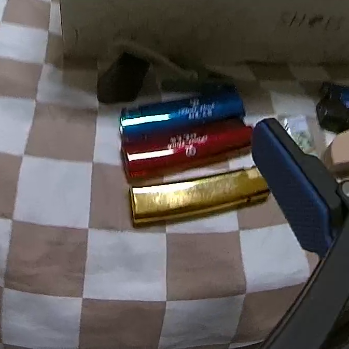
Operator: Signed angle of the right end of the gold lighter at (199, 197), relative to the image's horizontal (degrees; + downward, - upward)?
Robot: -12
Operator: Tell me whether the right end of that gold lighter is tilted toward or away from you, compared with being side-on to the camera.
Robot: away from me
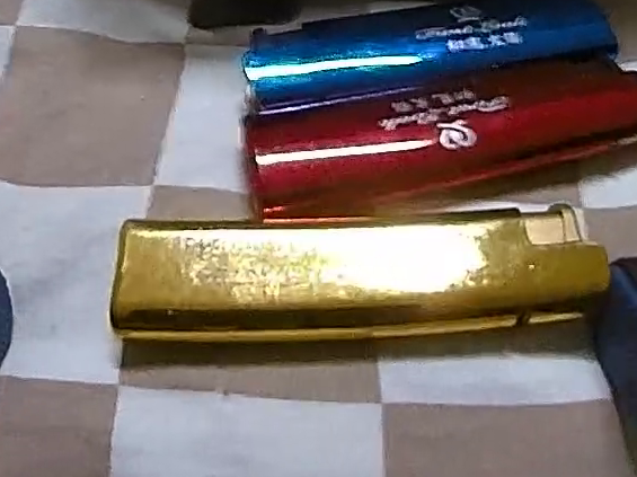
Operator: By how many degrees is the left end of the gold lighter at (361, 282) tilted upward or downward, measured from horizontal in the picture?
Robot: 3 degrees downward
